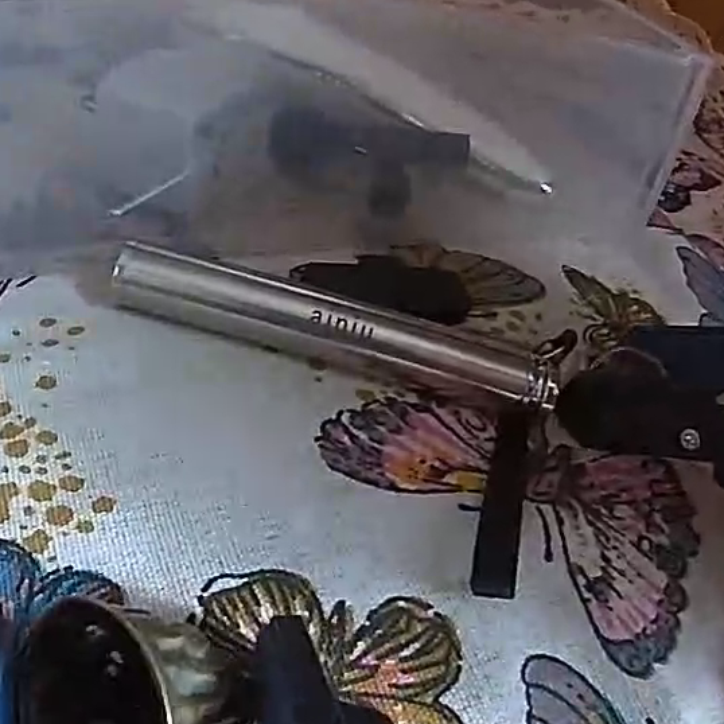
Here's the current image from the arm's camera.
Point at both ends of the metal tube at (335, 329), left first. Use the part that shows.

(111, 271) and (556, 395)

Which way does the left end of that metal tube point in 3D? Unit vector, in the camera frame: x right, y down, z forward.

x=-0.96, y=-0.27, z=-0.08

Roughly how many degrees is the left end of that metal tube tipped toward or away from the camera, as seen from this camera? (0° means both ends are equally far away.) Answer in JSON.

{"direction": "toward", "degrees": 2}

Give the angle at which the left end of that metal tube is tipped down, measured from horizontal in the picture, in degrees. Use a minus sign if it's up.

-16

